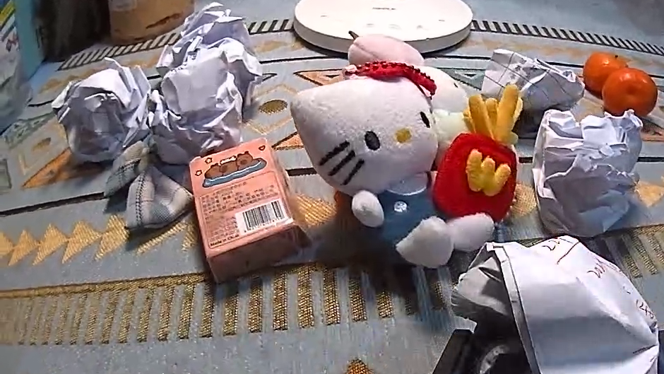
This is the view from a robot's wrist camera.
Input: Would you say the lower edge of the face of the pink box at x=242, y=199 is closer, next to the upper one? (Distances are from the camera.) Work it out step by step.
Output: Normal (right, down, forward): [-0.03, -0.68, -0.73]
Result: Yes
